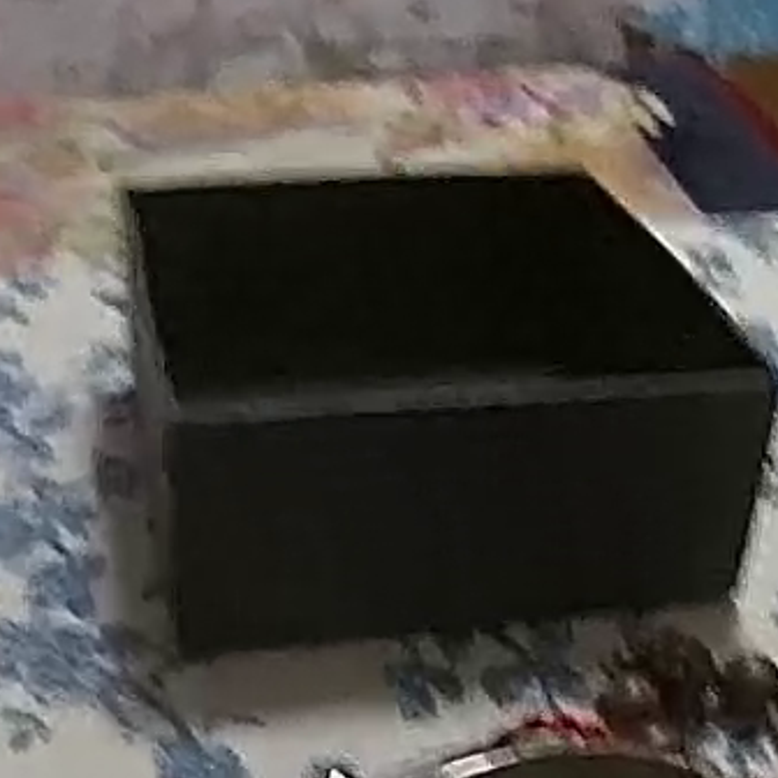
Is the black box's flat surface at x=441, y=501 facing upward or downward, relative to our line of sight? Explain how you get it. Normal (right, down, forward): x=0.24, y=0.49, z=-0.84
Result: downward
